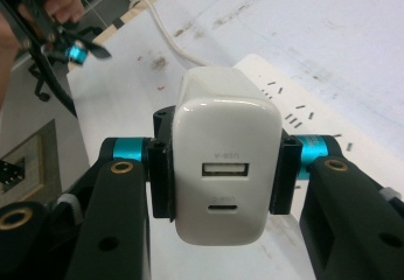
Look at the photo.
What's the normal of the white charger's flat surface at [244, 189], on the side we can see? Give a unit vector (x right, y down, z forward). (0.03, 0.40, -0.92)
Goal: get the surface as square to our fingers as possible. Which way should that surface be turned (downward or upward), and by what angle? Turn it up by 5 degrees
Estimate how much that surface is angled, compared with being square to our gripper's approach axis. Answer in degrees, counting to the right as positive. 0
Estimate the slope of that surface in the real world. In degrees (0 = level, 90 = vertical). 57 degrees
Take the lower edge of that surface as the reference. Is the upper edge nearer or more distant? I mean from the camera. Nearer
